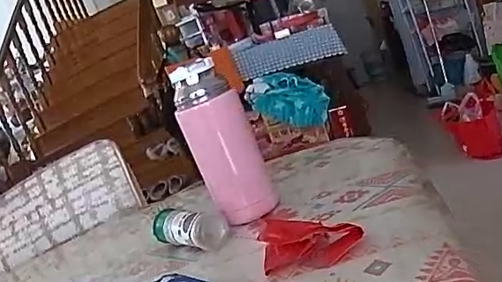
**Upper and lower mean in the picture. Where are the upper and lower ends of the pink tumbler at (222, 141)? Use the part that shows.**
(191, 64) and (254, 220)

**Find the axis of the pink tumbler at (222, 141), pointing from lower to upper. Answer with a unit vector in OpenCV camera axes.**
[-0.35, -0.92, -0.16]

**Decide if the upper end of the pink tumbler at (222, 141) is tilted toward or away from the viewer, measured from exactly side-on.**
Toward

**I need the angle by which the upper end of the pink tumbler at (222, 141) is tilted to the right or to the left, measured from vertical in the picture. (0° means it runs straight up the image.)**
Left by 22 deg

